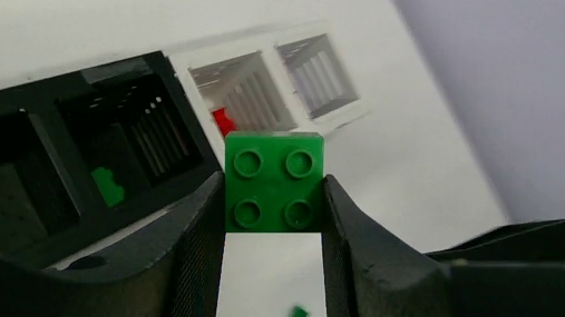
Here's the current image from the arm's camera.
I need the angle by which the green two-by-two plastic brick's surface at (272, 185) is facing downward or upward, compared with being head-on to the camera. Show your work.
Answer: Normal (right, down, forward): [0.01, 0.01, -1.00]
Result: 4° downward.
